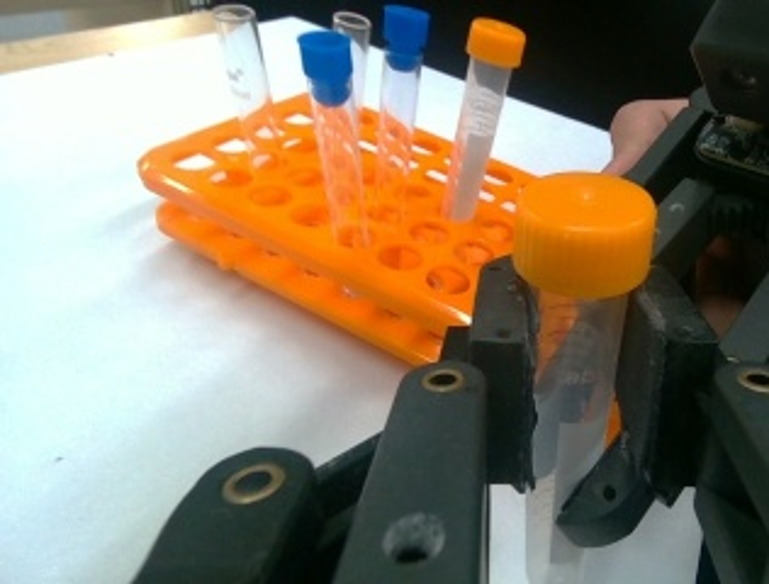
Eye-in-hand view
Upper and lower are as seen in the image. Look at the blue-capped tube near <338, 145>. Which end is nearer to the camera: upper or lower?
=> Upper.
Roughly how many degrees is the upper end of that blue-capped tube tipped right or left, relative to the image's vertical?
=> 8° left.
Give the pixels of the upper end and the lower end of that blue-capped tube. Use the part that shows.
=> <322, 32> and <353, 247>
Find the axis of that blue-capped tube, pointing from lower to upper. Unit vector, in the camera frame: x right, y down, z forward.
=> (-0.07, -0.71, -0.70)
